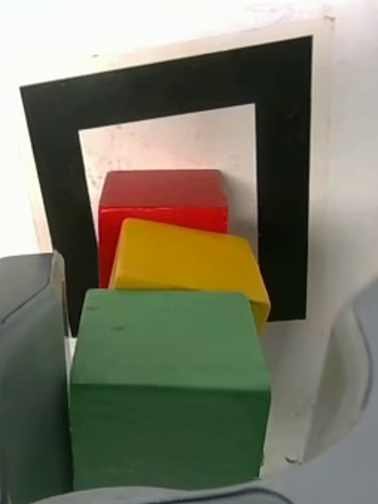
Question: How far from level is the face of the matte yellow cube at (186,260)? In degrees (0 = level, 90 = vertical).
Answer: 88°

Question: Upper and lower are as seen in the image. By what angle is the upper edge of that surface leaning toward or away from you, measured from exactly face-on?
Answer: 63° away

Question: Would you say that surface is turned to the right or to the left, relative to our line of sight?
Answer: right

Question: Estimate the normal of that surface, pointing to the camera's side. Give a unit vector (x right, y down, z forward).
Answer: [0.25, -0.87, -0.43]

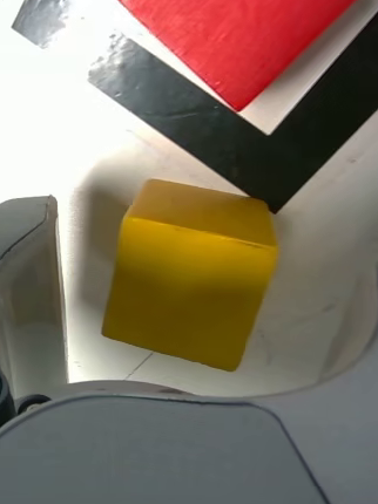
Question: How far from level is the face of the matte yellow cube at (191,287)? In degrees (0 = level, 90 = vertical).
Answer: 1°

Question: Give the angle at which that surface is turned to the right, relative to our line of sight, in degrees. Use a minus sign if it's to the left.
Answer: -4

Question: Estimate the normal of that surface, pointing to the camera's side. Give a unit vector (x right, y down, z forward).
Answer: [-0.06, 0.37, -0.93]

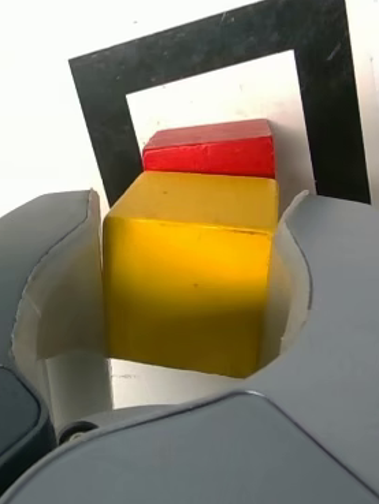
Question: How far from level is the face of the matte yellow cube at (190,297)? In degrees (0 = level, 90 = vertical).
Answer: 11°

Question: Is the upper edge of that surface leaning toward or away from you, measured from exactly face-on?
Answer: toward

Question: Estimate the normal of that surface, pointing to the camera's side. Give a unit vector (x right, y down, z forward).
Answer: [-0.15, 0.20, -0.97]

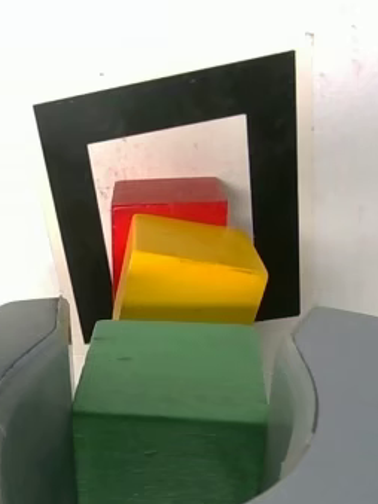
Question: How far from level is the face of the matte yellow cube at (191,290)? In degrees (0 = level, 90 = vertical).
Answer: 4°

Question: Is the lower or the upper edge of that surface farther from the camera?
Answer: lower

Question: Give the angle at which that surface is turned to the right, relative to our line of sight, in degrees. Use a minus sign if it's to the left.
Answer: 4

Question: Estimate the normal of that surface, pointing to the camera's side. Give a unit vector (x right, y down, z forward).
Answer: [0.07, 0.27, -0.96]

